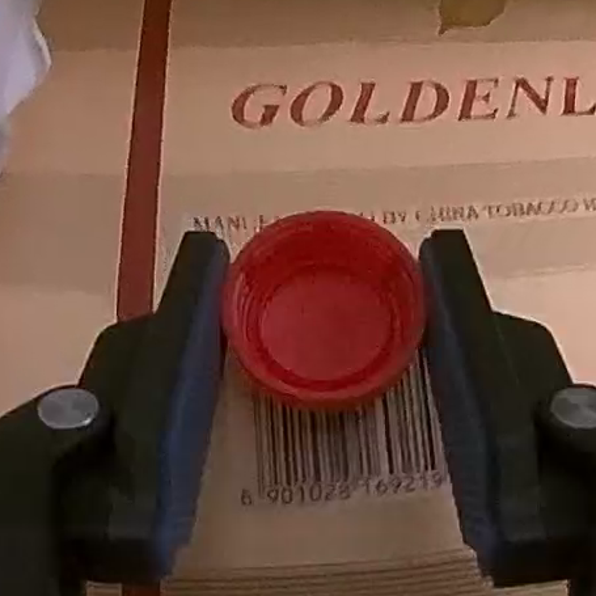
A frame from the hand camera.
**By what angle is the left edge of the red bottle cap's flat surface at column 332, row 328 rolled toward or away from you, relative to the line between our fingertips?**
0°.

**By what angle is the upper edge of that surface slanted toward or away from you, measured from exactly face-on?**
11° away.

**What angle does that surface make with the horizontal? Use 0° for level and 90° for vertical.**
9°.

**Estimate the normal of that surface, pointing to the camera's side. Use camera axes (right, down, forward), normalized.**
[-0.01, -0.23, -0.97]

